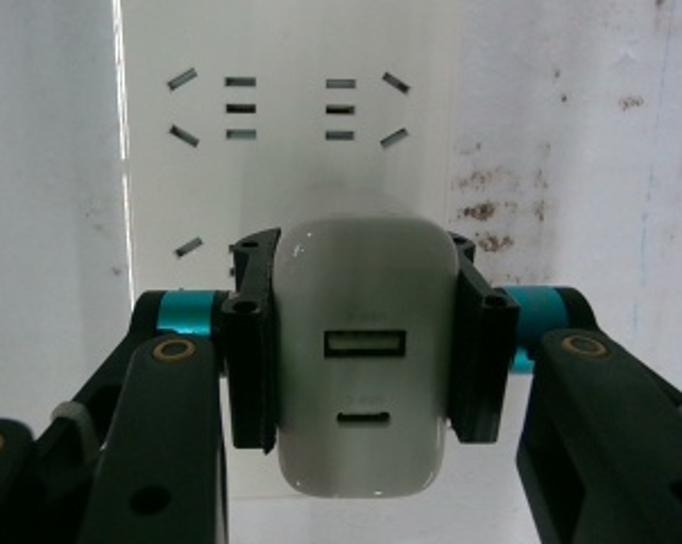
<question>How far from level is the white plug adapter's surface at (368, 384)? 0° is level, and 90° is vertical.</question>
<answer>3 degrees</answer>
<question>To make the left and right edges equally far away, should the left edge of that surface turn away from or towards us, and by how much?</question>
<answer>turn it away from us by 9 degrees</answer>
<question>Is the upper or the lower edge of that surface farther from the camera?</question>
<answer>lower</answer>
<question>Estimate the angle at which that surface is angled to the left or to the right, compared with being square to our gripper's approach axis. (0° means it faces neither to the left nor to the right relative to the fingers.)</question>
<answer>right by 1 degree</answer>
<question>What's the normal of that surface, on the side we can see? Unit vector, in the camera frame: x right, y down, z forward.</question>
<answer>x=0.10, y=0.21, z=-0.97</answer>
